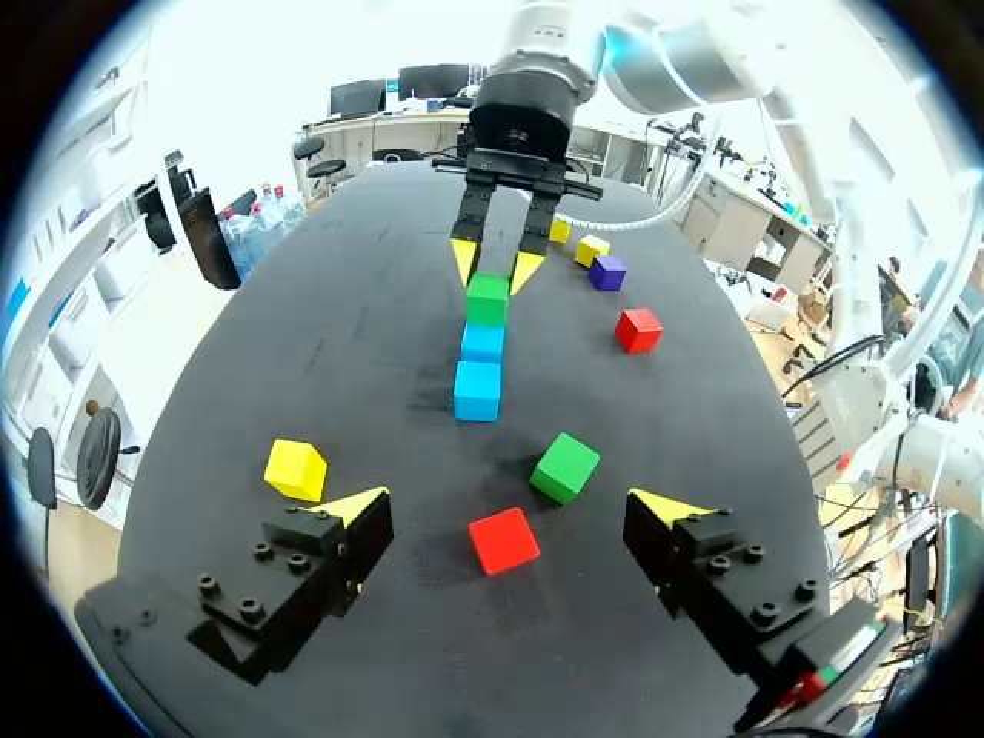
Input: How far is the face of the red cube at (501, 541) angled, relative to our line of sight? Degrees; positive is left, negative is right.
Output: -4
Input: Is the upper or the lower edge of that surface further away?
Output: The upper edge
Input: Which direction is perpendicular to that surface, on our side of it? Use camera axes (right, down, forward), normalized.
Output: [0.06, -0.63, -0.77]
